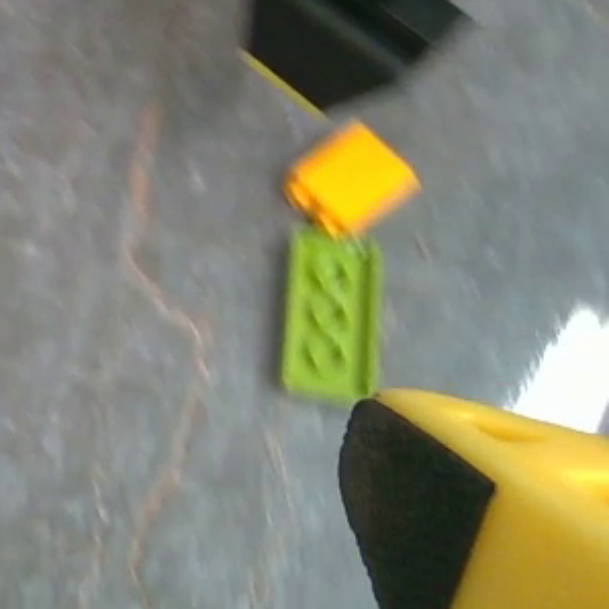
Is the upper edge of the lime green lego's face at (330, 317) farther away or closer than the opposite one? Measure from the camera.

Farther away

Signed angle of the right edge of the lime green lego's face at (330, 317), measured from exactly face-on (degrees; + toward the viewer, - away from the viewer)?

-18

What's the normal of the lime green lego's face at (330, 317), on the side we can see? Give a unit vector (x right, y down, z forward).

x=0.27, y=-0.23, z=-0.93

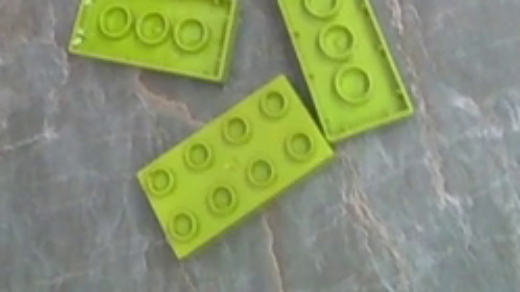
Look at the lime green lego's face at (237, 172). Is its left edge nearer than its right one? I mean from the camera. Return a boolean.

False

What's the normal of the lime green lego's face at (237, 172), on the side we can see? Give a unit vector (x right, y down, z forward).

x=-0.19, y=-0.07, z=-0.98

